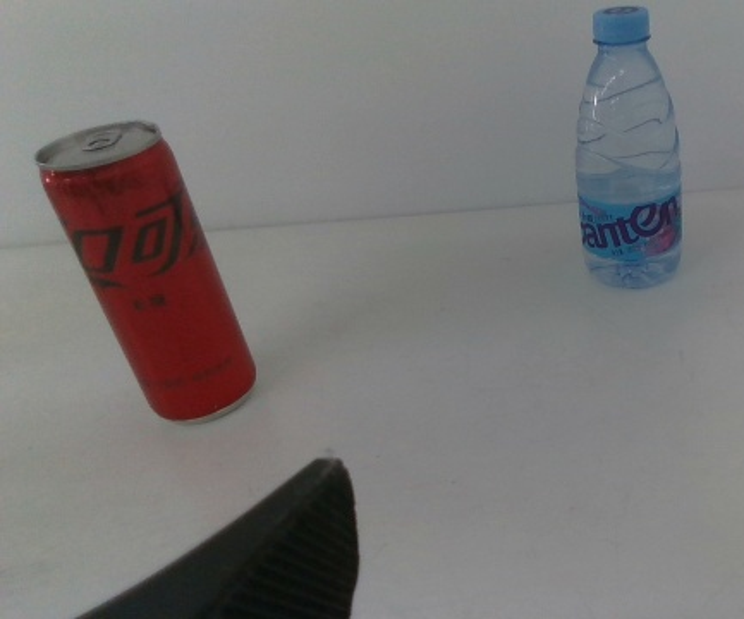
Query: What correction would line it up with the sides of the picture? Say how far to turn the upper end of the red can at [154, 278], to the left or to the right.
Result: Turn it 24 degrees right
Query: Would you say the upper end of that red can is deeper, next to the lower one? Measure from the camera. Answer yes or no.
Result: No
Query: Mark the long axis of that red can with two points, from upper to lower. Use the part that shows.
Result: [88, 129] and [216, 416]
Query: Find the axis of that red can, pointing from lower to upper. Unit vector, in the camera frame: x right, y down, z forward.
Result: [-0.20, -0.80, -0.56]
